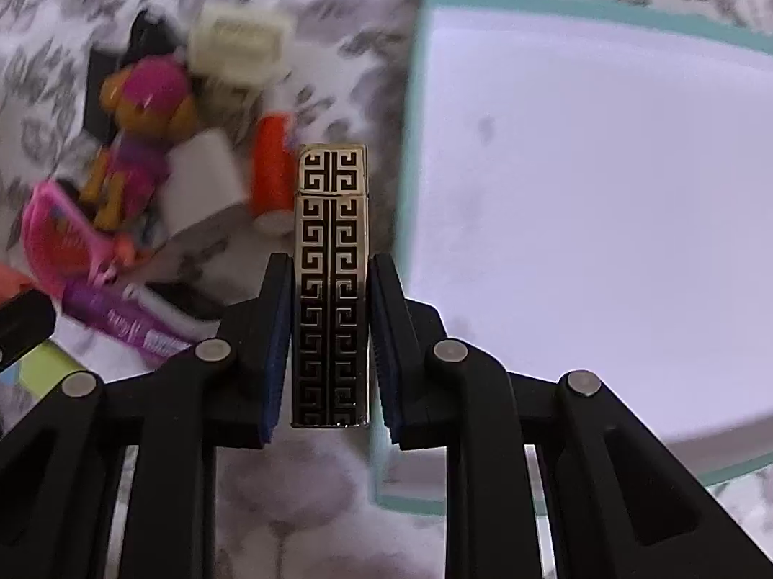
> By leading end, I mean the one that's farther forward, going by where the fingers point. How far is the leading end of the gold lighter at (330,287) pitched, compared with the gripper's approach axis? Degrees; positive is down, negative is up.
-54
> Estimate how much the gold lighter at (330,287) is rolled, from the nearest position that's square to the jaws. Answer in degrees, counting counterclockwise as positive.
-1
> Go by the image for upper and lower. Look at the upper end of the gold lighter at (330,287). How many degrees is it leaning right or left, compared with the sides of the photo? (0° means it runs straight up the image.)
1 degree right
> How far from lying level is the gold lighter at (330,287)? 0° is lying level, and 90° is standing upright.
4 degrees
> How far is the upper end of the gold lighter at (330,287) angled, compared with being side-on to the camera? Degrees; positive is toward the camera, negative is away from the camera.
-4
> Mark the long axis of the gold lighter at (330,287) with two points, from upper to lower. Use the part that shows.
(332,144) and (328,429)
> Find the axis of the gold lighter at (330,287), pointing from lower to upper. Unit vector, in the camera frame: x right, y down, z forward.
[-0.01, -1.00, 0.05]
